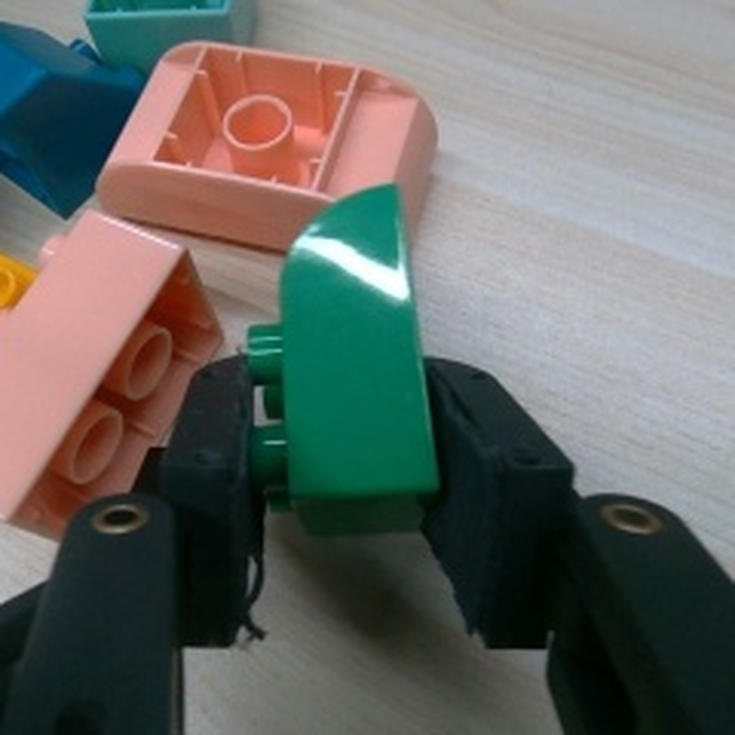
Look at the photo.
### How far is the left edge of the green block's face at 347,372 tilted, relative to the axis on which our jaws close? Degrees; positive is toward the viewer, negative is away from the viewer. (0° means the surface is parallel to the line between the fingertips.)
-7

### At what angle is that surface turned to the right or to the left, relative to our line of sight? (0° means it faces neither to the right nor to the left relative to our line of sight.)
1 deg left

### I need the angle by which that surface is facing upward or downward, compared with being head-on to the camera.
15 deg up

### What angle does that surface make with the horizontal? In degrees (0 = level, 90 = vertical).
8 deg

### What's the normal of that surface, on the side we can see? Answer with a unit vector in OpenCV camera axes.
(0.01, -0.27, -0.96)

